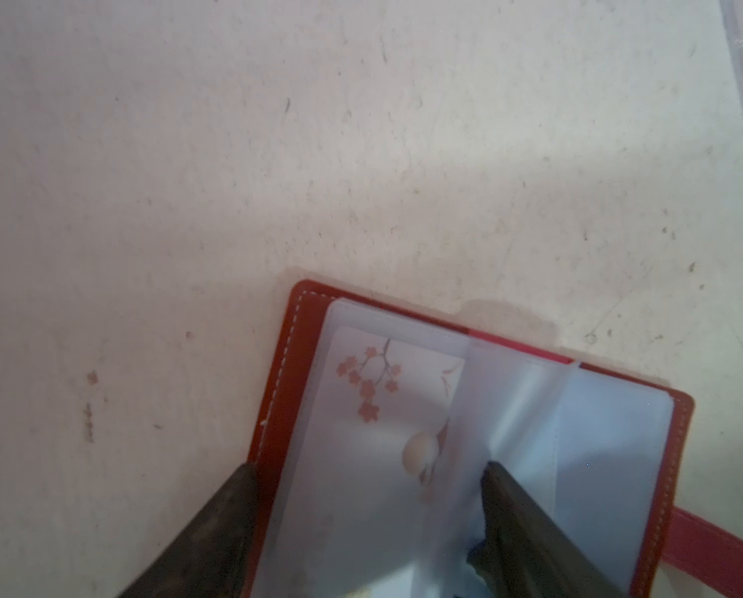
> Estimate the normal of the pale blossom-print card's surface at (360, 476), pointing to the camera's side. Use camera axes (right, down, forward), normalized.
[0.25, 0.06, -0.97]
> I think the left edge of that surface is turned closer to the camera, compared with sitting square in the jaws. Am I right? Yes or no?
yes
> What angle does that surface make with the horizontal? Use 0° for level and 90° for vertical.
1°
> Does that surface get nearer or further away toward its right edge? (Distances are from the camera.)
further away
